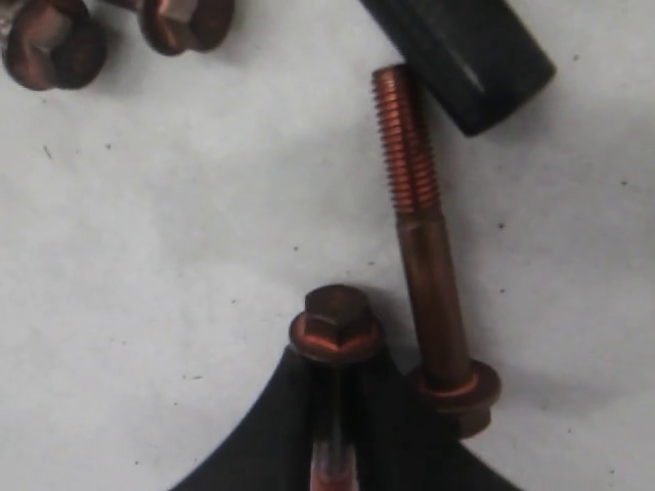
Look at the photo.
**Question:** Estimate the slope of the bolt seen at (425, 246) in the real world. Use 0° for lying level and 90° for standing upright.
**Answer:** 5 degrees

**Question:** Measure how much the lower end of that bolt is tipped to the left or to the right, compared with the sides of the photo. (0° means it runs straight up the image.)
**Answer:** 10 degrees right

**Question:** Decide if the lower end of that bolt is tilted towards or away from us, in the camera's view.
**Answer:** away

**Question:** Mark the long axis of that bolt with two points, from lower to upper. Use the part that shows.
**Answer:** (460, 438) and (394, 65)

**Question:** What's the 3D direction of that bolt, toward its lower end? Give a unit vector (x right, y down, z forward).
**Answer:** (0.21, 0.95, 0.24)

